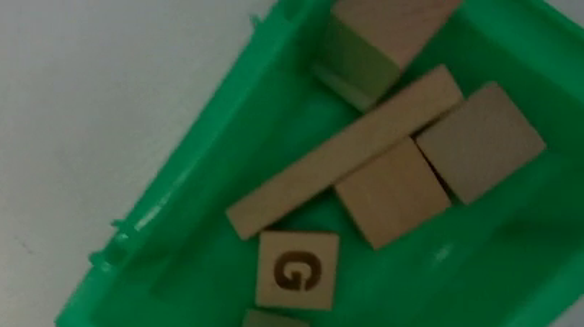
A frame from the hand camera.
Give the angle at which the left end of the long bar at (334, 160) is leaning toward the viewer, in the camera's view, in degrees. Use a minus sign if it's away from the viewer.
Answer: 6
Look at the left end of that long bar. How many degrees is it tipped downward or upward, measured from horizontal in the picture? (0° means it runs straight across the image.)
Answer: 33 degrees down
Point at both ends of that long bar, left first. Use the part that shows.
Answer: (233, 225) and (455, 82)
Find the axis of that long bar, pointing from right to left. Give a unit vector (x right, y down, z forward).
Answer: (-0.85, 0.53, -0.04)
